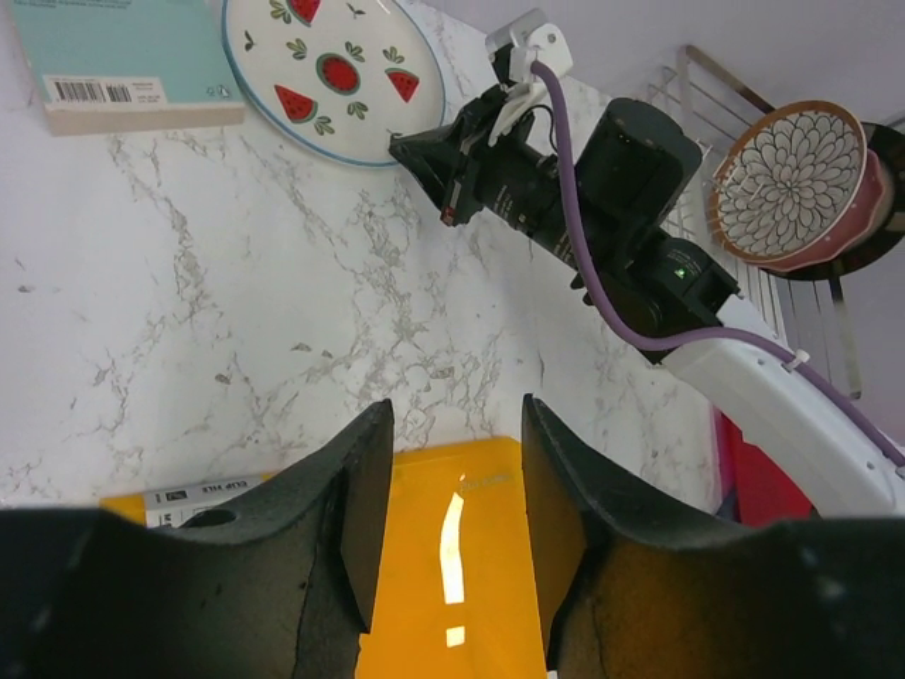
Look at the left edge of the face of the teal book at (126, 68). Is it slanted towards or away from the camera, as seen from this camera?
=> towards
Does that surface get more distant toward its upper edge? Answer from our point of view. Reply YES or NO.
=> YES
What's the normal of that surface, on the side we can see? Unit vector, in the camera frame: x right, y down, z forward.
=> (0.55, -0.25, -0.80)
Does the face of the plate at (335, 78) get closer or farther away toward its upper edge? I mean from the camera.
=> farther away
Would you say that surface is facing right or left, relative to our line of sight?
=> right
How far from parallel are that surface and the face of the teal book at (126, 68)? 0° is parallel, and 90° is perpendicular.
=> 1°
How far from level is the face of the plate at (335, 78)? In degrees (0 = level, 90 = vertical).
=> 1°
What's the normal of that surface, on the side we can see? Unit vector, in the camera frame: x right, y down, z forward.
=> (0.55, -0.23, -0.80)
